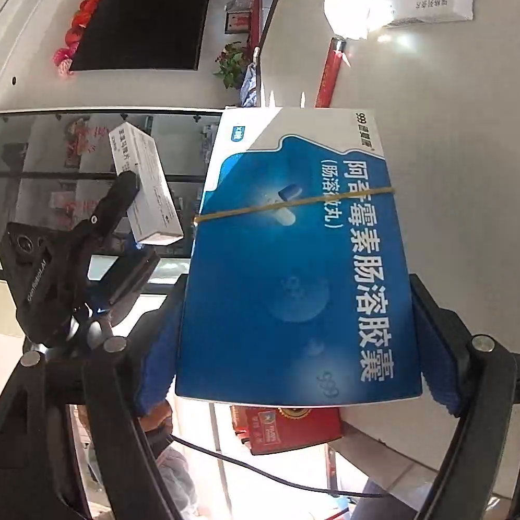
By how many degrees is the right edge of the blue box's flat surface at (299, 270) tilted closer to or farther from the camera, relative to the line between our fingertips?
farther from the camera by 1 deg
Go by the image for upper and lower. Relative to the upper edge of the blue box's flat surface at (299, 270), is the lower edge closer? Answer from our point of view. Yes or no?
yes
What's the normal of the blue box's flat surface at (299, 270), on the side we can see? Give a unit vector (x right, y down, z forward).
(-0.08, -0.40, -0.91)
